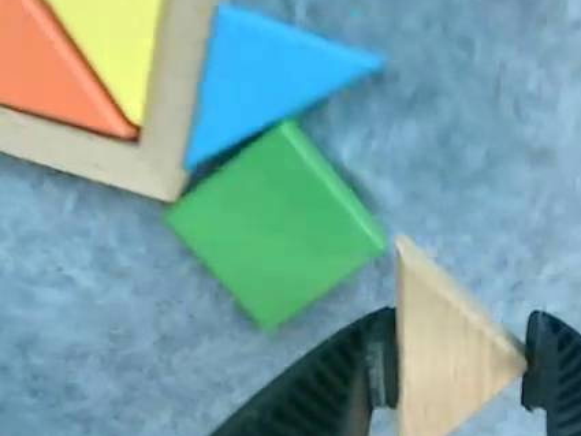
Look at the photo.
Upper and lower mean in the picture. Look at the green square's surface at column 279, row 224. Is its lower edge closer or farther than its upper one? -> Farther
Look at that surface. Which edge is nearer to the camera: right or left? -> Right
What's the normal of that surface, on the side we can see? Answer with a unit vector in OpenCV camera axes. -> (-0.22, 0.32, -0.92)
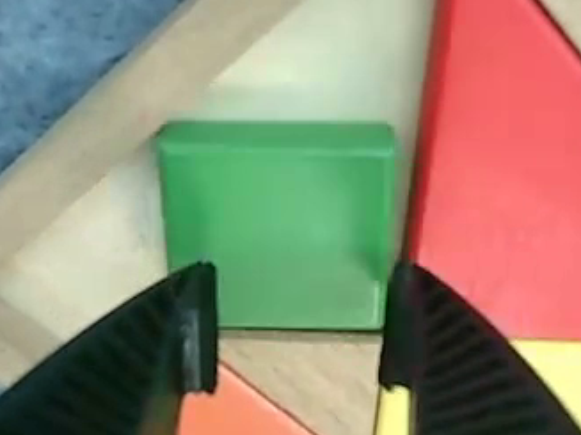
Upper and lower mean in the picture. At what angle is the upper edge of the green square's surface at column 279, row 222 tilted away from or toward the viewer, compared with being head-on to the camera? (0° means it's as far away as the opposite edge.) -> 34 degrees toward
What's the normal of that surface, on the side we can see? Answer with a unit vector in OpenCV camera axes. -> (-0.03, 0.55, -0.84)
